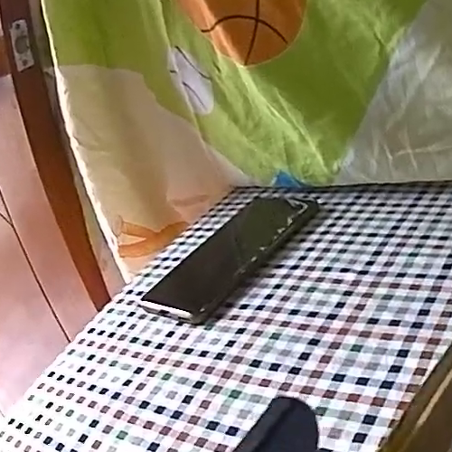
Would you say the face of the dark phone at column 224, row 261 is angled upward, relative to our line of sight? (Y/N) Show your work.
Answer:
Normal (right, down, forward): [-0.32, -0.86, -0.40]
Result: Y
